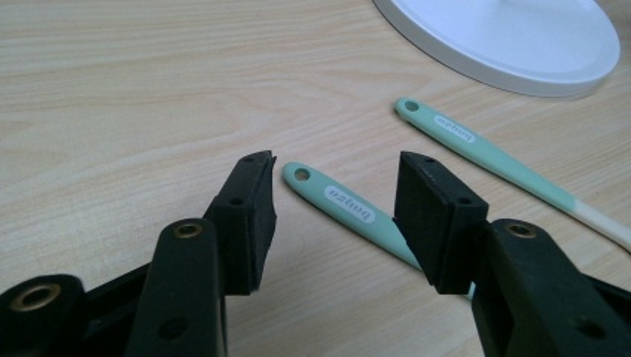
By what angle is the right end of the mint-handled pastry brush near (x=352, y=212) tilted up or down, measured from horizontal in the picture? 34° down
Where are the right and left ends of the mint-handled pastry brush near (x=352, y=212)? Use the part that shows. (x=426, y=262) and (x=284, y=166)
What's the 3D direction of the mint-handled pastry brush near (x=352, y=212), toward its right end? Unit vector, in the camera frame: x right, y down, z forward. (0.82, 0.55, -0.16)
